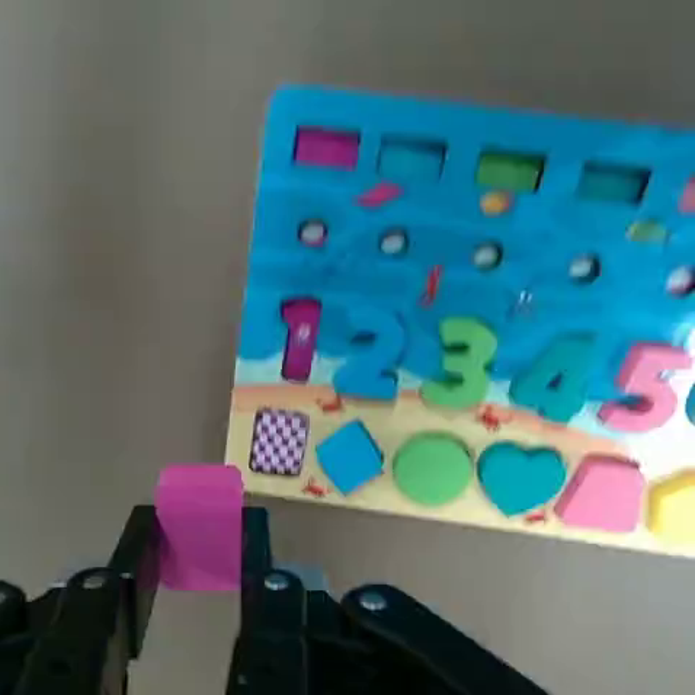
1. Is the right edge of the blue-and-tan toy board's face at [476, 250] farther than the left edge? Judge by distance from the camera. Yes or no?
yes
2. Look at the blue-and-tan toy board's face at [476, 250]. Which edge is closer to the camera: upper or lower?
the upper edge
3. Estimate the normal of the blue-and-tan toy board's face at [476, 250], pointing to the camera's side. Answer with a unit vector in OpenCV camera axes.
(0.10, 0.29, -0.95)
